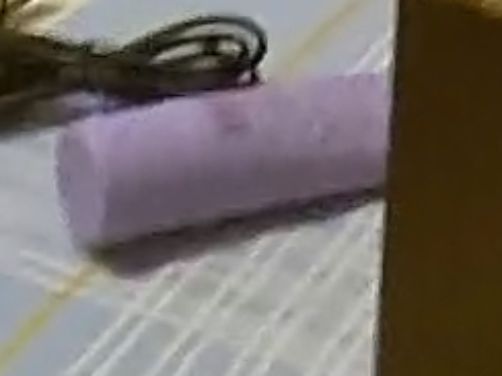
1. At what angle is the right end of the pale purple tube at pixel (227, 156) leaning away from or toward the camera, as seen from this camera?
26° away from the camera
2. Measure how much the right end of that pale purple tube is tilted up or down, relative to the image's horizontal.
12° up
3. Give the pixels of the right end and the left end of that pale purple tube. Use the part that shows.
(396, 122) and (59, 194)
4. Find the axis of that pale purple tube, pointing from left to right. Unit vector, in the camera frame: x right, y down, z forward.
x=0.88, y=-0.20, z=0.44
